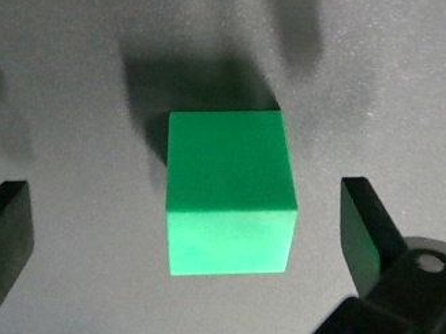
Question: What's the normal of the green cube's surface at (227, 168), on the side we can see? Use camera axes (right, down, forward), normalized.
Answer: x=0.02, y=-0.56, z=-0.83

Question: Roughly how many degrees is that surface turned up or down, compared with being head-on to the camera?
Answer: 34° up

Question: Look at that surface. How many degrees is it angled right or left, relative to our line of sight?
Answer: 2° right

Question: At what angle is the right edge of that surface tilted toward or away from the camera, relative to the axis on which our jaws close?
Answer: 2° away

